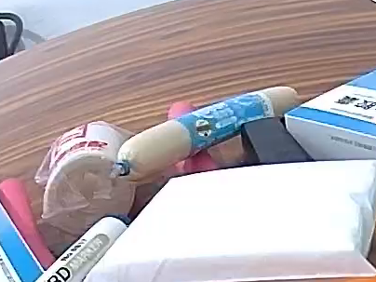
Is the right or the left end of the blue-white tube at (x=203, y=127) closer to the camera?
left
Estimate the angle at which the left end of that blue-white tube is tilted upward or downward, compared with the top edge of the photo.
down by 24°
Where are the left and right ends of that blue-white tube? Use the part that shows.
(x=113, y=171) and (x=296, y=89)
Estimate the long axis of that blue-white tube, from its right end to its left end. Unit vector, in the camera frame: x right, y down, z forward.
[-0.62, 0.28, -0.73]
